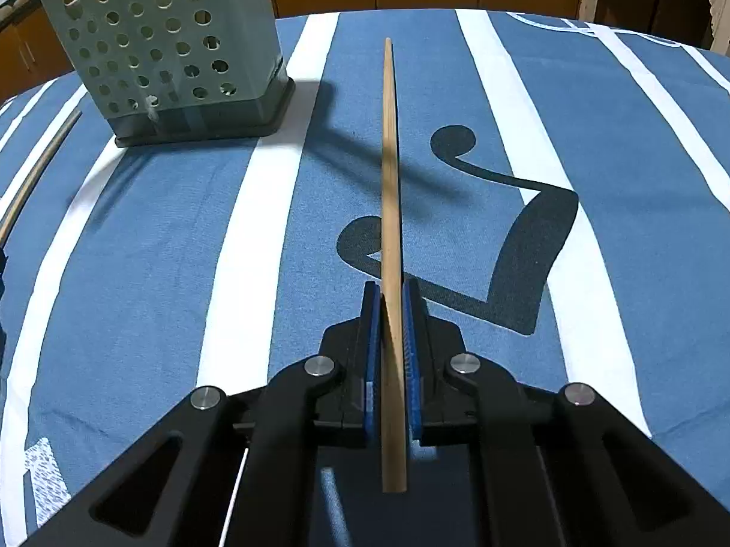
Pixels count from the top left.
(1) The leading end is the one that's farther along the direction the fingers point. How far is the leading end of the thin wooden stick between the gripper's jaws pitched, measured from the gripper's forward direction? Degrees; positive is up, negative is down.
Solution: 34
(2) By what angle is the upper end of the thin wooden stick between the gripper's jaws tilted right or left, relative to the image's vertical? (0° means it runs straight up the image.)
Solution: left by 1 degree
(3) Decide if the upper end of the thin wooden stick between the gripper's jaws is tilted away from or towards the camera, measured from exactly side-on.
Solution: away
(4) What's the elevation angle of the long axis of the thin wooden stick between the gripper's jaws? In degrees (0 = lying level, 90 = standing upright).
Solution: 1 degree
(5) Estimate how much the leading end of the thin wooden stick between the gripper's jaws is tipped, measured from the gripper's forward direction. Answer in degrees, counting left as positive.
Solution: 1
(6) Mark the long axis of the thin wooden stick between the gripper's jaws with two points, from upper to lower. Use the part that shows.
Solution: (388, 38) and (394, 492)
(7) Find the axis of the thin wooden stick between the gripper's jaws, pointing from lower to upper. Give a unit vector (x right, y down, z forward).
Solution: (0.03, -0.87, 0.50)
